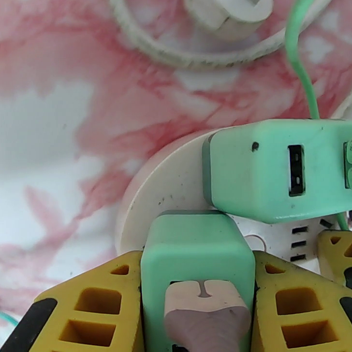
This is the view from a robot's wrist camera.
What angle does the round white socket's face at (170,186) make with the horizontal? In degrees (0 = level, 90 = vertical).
15 deg.
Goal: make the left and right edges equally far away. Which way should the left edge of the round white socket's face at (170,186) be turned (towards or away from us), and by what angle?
Turn it towards us by 4 deg.
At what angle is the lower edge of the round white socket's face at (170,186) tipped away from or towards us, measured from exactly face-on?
Away from us by 7 deg.
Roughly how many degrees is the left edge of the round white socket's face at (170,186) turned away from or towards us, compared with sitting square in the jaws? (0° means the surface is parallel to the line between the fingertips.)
Away from us by 2 deg.
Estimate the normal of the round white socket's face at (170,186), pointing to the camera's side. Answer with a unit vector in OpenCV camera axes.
x=-0.05, y=0.09, z=-0.99
